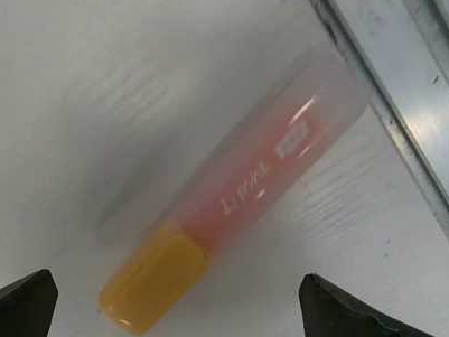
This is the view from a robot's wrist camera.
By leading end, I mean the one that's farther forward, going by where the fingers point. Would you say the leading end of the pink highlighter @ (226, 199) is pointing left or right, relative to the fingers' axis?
right

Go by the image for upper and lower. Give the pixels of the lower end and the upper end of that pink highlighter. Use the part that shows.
(116, 322) and (346, 66)

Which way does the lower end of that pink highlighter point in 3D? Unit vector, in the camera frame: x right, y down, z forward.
(-0.66, 0.75, -0.02)

